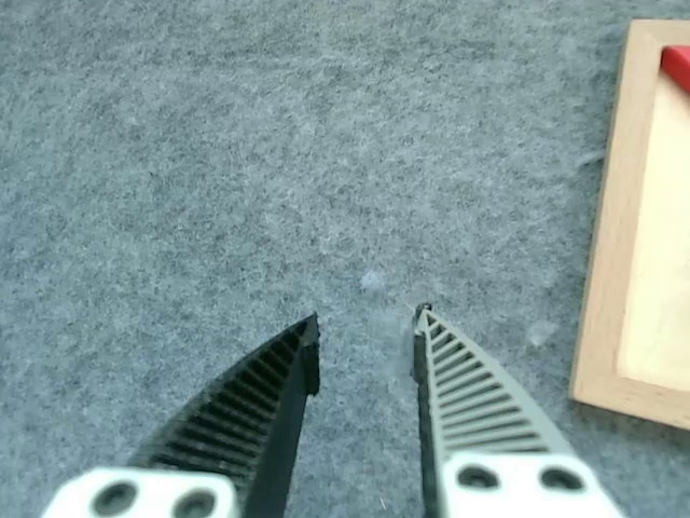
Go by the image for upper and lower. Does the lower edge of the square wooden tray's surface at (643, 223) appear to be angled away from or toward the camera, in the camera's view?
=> toward
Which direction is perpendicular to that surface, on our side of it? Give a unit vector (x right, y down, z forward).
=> [-0.25, -0.24, -0.94]
